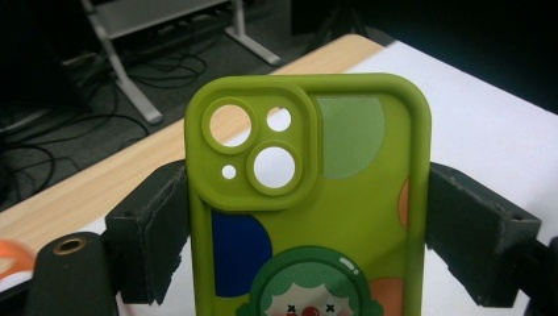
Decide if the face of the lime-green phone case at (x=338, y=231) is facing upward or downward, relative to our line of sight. Down
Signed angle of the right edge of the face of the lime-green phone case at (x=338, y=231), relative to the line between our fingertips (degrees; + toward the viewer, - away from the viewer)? -1
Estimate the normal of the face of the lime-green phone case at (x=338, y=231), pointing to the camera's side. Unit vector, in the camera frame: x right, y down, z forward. [0.01, 0.12, -0.99]
